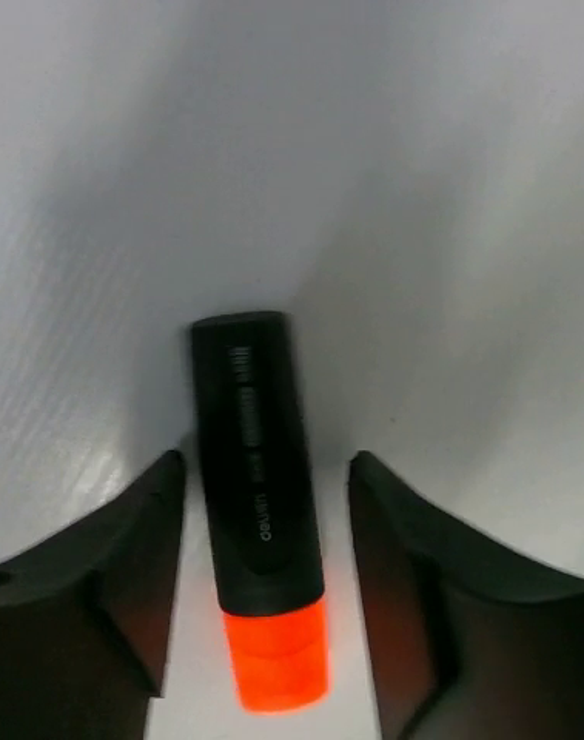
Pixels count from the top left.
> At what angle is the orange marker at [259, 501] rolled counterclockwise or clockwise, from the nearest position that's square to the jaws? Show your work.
Ends: upper [239, 314]; lower [281, 710]
Axis, lower to upper (right, down, forward): (-0.09, -0.99, -0.09)
Fingers: (-0.03, -0.75, 0.66)
Result: counterclockwise by 7°
